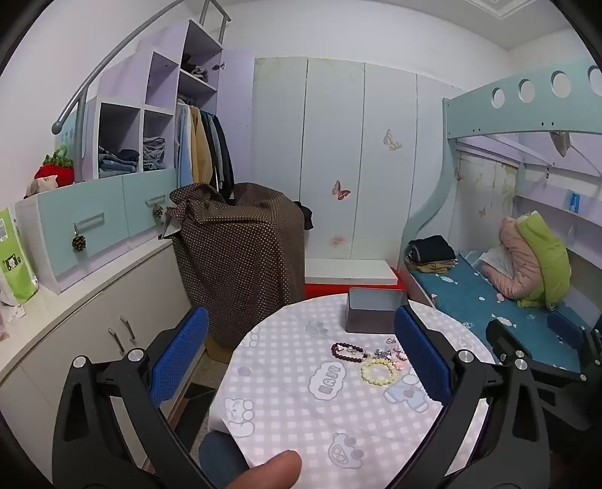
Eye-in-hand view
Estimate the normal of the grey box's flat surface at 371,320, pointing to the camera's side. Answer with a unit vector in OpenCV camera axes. [-0.17, 0.32, -0.93]
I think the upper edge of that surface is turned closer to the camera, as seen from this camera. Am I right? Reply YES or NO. YES
